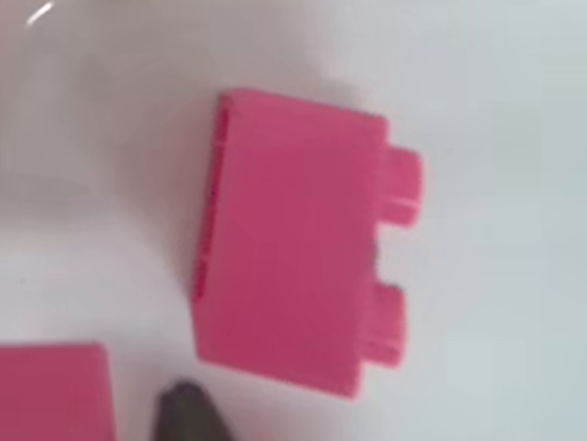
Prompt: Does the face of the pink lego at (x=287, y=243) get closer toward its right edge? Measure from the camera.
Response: No

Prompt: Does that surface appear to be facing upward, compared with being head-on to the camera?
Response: No

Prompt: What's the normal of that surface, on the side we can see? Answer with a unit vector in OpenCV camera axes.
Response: x=0.18, y=0.16, z=-0.97

